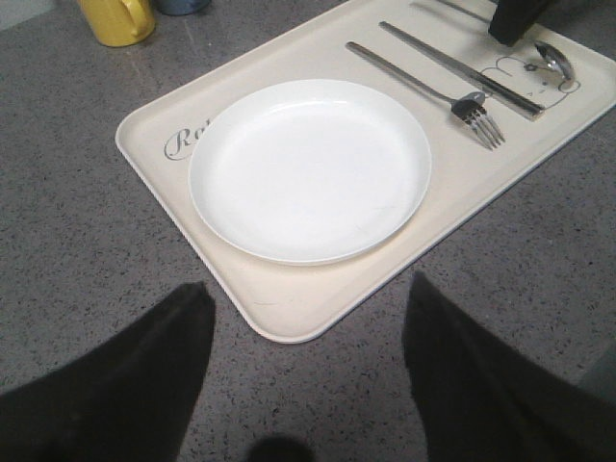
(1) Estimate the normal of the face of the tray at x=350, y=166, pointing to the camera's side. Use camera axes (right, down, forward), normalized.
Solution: [-0.08, -0.57, -0.82]
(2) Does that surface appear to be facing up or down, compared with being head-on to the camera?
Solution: up
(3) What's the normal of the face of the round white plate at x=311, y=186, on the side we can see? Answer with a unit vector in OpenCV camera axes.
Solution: [-0.09, -0.55, -0.83]
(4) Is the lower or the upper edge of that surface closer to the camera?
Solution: lower
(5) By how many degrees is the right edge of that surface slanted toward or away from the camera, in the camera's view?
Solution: 6° toward
